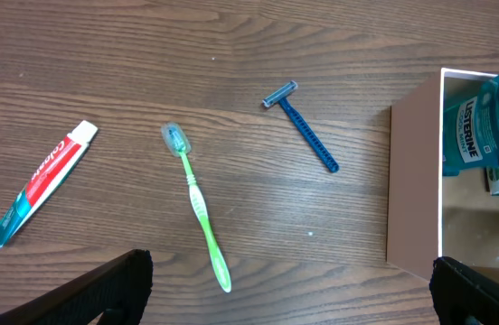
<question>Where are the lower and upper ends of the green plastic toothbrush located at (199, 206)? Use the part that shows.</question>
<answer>(228, 292) and (172, 122)</answer>
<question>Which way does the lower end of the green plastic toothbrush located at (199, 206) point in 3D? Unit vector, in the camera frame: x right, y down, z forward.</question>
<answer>[0.32, 0.94, -0.14]</answer>
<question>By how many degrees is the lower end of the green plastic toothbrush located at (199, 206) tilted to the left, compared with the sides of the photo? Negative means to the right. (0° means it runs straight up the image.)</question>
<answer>-18</answer>
